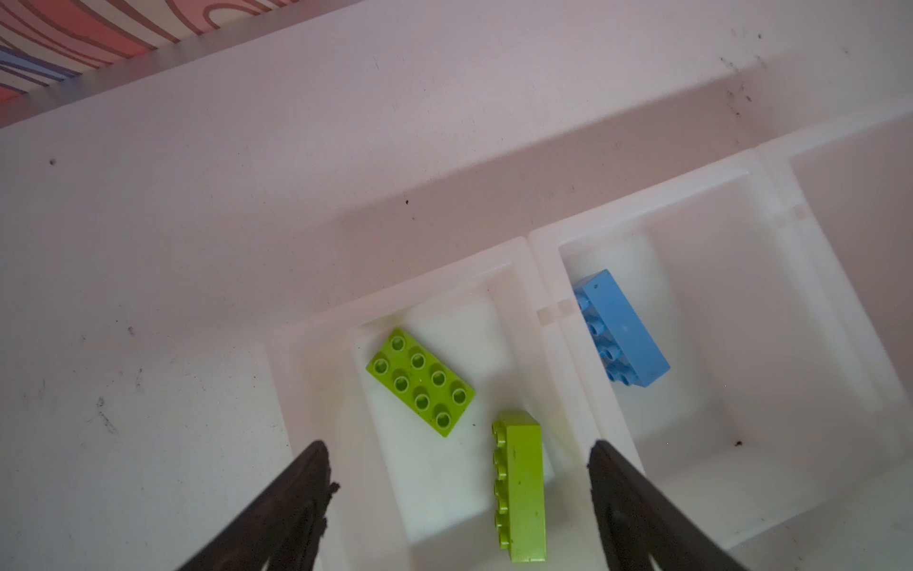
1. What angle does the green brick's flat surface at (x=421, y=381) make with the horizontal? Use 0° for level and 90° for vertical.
2°.
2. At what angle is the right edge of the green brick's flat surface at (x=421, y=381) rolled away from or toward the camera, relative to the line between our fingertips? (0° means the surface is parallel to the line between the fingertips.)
Away by 3°.
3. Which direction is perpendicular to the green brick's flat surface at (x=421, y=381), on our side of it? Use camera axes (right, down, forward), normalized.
x=0.06, y=-0.15, z=-0.99
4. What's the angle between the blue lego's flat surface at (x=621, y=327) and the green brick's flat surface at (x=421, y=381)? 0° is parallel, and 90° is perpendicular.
3°.
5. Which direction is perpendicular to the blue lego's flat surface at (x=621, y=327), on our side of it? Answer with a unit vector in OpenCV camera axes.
x=0.02, y=-0.13, z=-0.99
